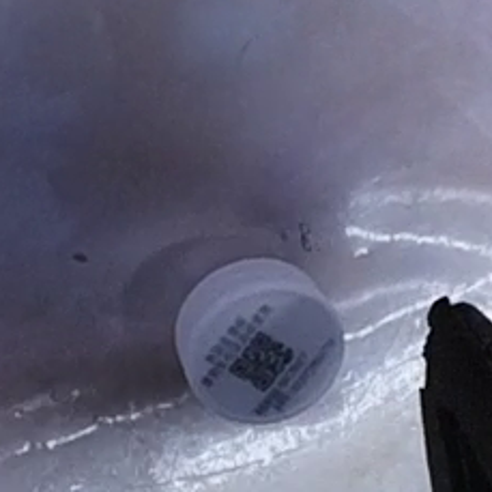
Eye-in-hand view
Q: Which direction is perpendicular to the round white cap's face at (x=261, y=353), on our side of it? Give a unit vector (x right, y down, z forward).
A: (0.19, 0.27, -0.94)
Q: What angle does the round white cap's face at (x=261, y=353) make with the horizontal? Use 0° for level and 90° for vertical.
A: 2°
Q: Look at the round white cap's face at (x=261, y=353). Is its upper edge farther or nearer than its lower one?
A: nearer
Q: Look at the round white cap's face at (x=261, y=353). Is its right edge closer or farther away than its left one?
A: farther away
